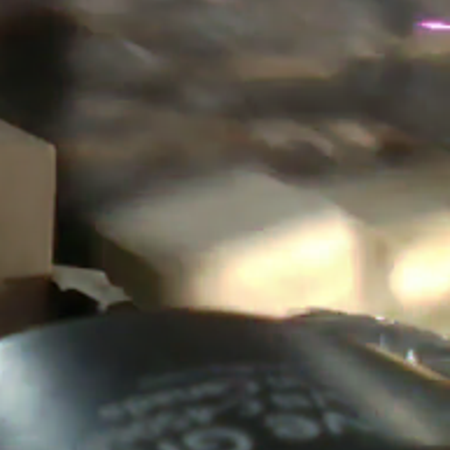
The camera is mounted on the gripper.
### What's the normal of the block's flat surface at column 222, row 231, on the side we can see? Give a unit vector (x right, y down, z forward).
(-0.18, -0.91, -0.37)

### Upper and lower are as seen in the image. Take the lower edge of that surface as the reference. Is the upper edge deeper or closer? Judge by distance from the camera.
Deeper

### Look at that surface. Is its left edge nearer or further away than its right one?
Further away

